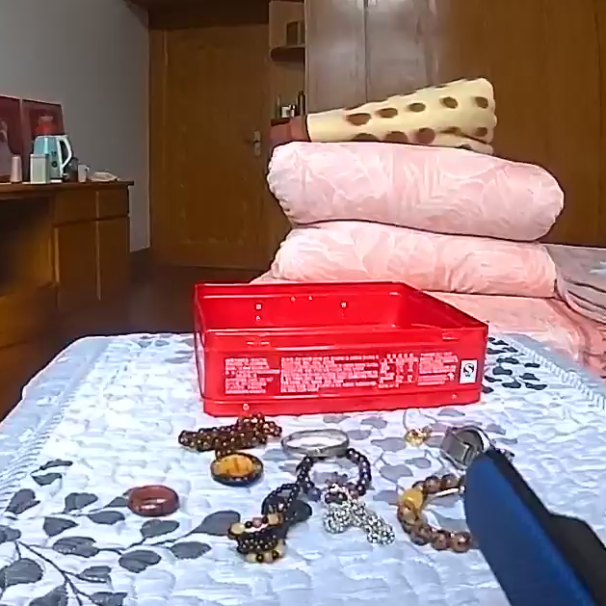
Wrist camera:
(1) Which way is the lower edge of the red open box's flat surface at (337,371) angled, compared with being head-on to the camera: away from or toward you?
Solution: Away from me.
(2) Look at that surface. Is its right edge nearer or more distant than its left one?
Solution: More distant.
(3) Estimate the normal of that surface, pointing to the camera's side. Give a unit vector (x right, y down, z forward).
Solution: (0.20, 0.19, -0.96)
